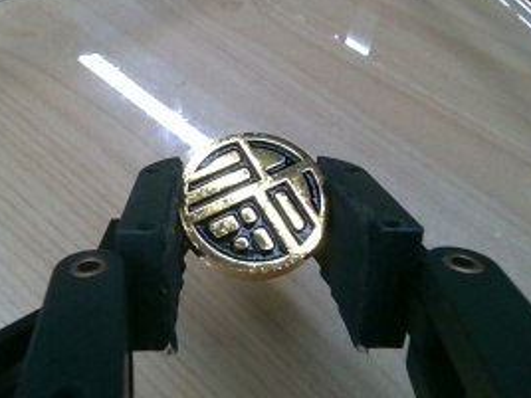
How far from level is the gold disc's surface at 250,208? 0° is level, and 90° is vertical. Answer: 8°
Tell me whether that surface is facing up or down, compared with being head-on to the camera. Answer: Up
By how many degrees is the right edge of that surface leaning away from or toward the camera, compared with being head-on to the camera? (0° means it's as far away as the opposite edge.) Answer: Toward the camera by 5°
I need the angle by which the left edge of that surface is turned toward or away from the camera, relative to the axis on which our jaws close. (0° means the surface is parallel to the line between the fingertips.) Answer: Away from the camera by 9°
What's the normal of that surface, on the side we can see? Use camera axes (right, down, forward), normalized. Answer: x=-0.05, y=-0.44, z=-0.90
